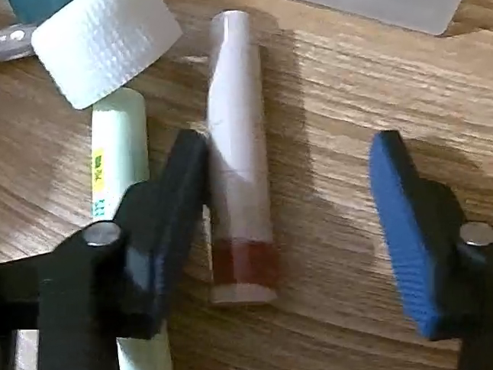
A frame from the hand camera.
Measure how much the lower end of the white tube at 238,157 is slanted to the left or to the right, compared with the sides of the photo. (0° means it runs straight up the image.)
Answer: 2° right.
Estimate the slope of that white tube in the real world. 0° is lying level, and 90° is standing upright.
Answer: 0°.
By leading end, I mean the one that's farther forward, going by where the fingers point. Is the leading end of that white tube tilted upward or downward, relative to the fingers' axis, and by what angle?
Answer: 39° up.
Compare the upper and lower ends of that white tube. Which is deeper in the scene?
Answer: Upper.
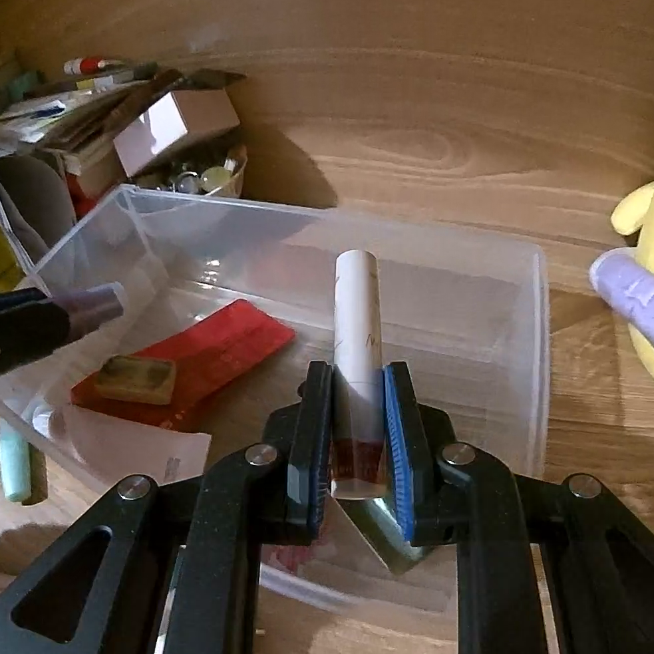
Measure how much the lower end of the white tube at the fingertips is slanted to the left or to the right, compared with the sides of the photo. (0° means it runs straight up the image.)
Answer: 1° left.
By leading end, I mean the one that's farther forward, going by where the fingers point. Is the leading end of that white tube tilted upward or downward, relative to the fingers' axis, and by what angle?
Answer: 31° up.
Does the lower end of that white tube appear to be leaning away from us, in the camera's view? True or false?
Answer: False.
